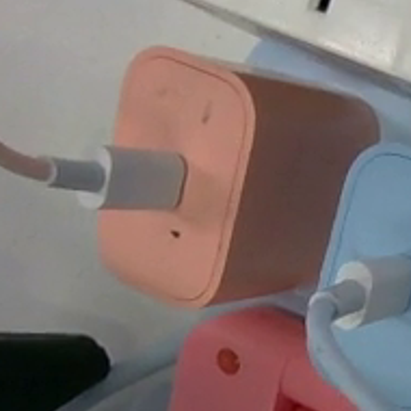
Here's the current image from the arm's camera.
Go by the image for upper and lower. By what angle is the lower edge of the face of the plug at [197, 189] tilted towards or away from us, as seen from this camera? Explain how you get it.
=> Normal (right, down, forward): x=-0.59, y=0.01, z=-0.81
Result: 0 degrees
